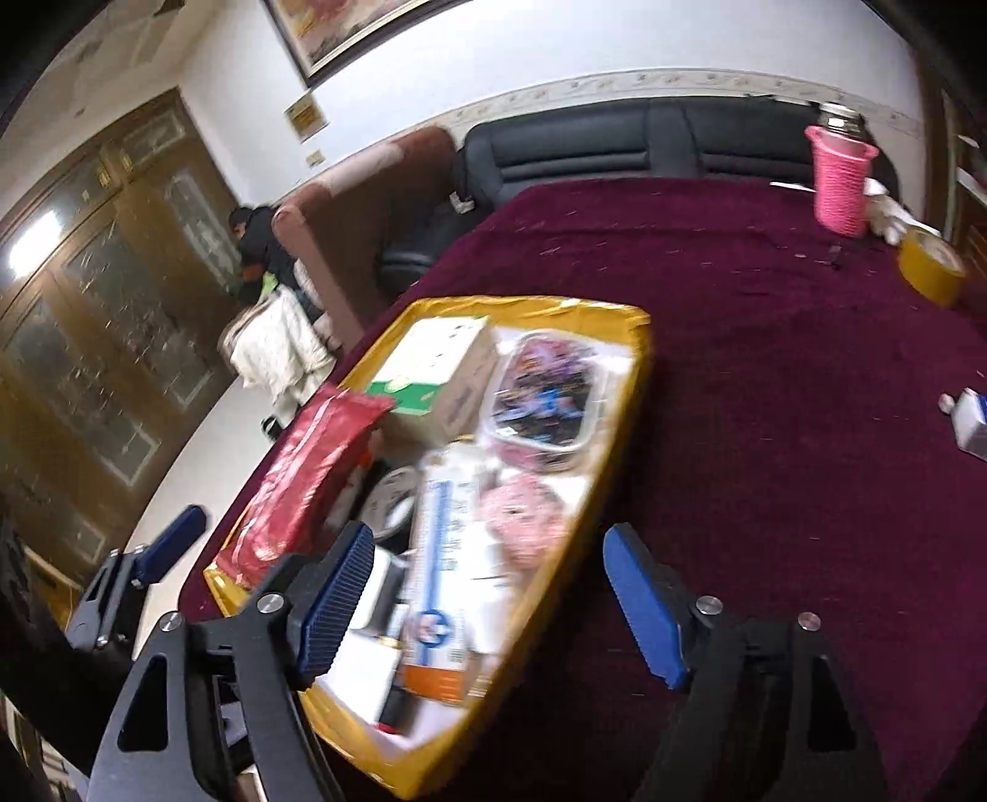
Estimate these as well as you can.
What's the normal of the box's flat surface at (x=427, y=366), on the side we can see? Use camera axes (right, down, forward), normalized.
[-0.29, -0.66, -0.69]
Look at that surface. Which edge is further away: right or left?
the left edge
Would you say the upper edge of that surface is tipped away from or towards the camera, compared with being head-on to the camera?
away from the camera
